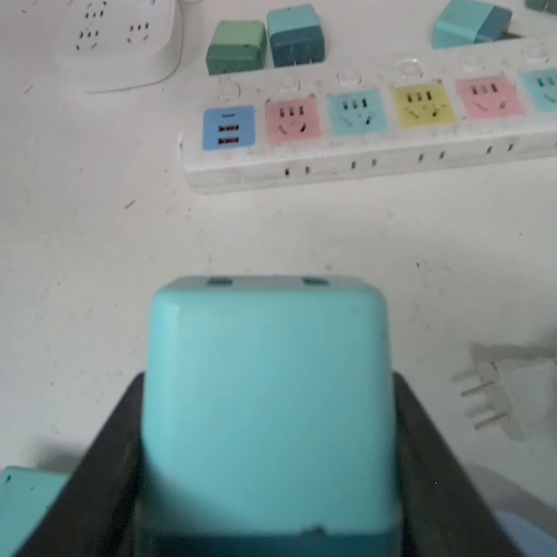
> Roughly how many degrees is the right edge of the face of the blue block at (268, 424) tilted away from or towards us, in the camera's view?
Away from us by 1 deg.
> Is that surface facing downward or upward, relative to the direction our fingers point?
Upward.
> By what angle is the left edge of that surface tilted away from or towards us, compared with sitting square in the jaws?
Towards us by 1 deg.
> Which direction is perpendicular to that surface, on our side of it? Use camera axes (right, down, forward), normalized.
[0.04, 0.04, -1.00]
